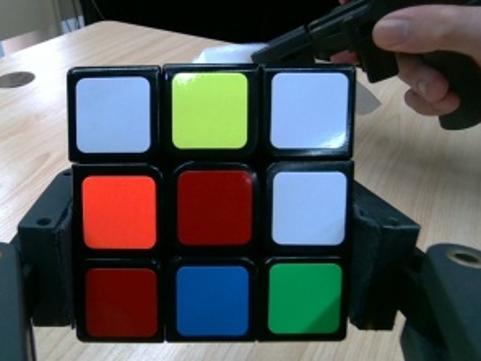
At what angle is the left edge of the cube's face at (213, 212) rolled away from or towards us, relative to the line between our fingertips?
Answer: 2 degrees away.
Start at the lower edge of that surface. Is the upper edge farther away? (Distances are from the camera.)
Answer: No.
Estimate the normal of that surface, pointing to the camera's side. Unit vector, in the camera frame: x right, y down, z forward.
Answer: (0.18, 0.08, -0.98)
